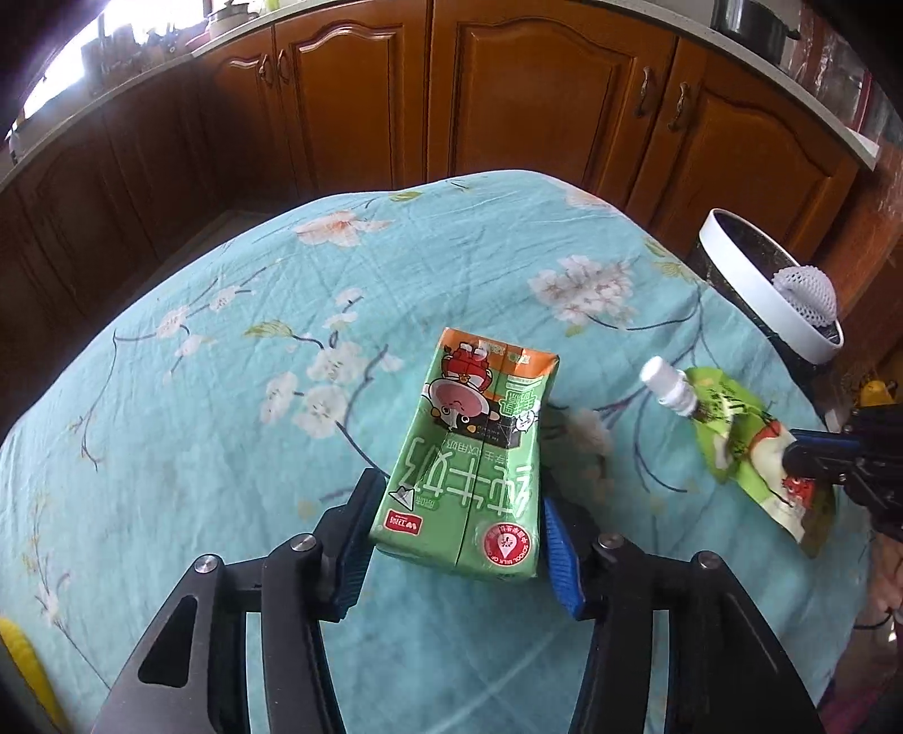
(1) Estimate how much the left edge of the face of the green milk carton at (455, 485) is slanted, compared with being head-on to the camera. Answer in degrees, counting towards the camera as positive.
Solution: 9
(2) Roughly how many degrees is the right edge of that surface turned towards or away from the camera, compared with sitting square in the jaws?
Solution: away by 8°
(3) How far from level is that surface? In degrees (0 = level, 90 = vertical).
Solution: 6°
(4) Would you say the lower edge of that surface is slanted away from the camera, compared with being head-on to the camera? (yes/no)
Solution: no
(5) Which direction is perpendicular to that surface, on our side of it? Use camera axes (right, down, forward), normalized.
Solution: x=0.14, y=-0.59, z=-0.79
